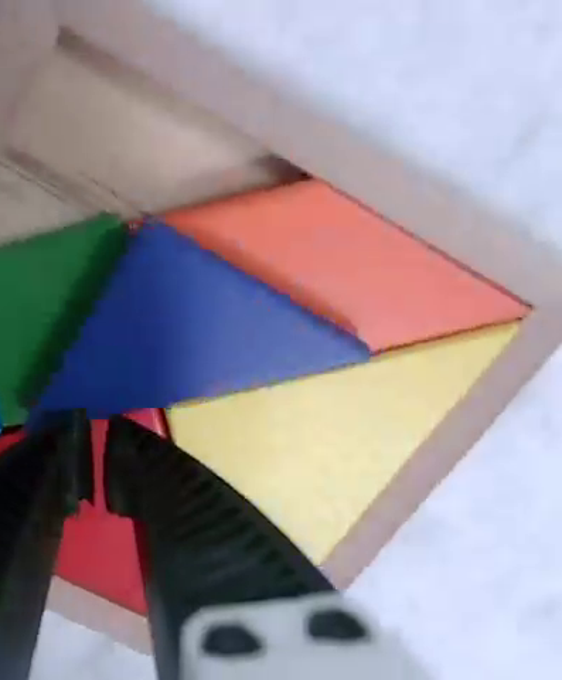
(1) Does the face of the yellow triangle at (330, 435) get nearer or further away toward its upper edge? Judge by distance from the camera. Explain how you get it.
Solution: Normal (right, down, forward): (0.20, 0.36, -0.91)
Result: nearer
